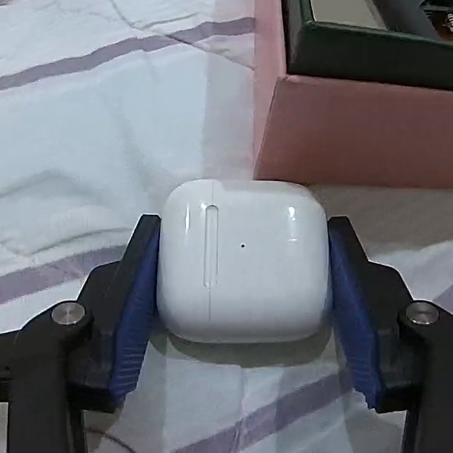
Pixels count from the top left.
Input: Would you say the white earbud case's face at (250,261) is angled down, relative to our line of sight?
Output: Nope.
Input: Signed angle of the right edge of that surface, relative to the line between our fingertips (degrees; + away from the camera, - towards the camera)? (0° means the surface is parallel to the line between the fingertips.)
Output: 4
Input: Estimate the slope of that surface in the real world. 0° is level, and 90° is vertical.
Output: 4 deg.
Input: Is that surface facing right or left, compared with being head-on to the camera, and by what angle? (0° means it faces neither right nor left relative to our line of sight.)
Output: 6 deg right.
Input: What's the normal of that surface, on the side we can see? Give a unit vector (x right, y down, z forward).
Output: (0.05, -0.34, -0.94)
